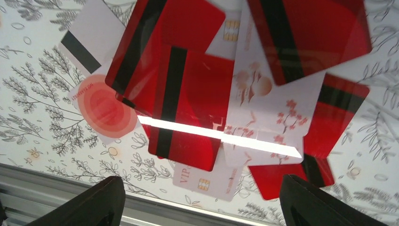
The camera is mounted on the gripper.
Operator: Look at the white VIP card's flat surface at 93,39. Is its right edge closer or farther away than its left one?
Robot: closer
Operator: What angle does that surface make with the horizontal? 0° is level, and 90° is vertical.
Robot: 1°
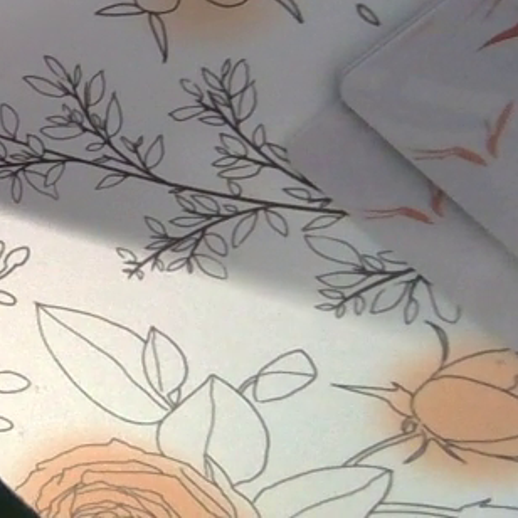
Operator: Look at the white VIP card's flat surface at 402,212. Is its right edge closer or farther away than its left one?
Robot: farther away
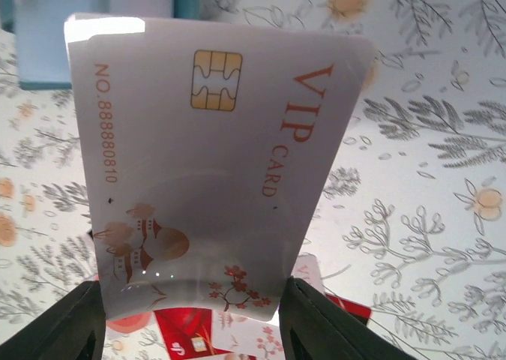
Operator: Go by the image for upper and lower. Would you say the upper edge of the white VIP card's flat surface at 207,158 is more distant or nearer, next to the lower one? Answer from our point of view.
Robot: nearer
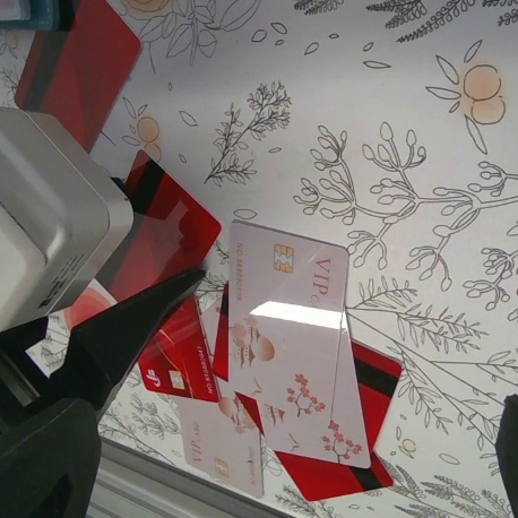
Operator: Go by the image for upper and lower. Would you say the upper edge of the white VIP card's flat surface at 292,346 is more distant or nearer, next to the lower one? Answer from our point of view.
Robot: nearer
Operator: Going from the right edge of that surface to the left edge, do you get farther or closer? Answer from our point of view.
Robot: farther
